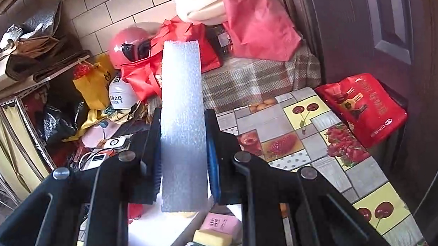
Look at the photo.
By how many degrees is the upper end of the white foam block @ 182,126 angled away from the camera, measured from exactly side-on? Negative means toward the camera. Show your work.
Ends: upper 180,40; lower 184,211
Axis, lower to upper (right, down, forward): (-0.10, -0.94, 0.33)
Result: 22
